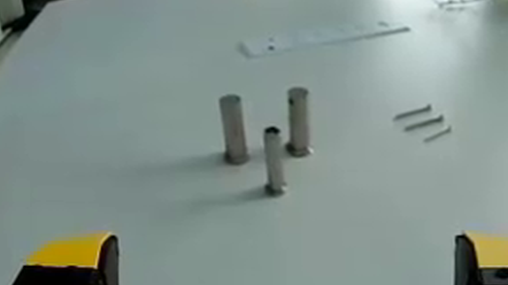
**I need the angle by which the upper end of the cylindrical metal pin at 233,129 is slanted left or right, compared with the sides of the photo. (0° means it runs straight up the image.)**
left by 6 degrees

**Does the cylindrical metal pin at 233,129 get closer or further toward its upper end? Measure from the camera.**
closer

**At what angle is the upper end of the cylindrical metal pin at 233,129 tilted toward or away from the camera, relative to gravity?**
away by 1 degree

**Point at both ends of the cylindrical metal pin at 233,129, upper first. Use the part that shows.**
229,94 and 237,164

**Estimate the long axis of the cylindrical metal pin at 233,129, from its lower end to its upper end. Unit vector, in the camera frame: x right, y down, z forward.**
x=-0.06, y=-0.80, z=-0.60

